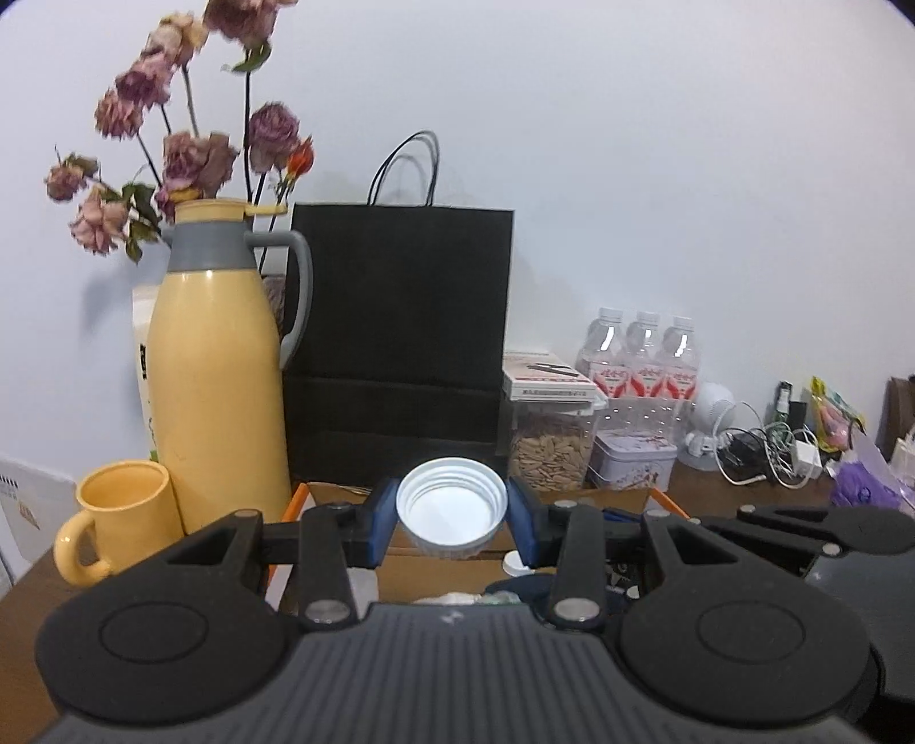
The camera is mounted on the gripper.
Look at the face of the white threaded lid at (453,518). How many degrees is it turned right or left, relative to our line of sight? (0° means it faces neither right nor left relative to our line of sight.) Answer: 1° right.
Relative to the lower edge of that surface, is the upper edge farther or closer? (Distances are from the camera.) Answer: Farther.
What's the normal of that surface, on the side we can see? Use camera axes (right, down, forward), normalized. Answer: x=0.03, y=-0.72, z=-0.69
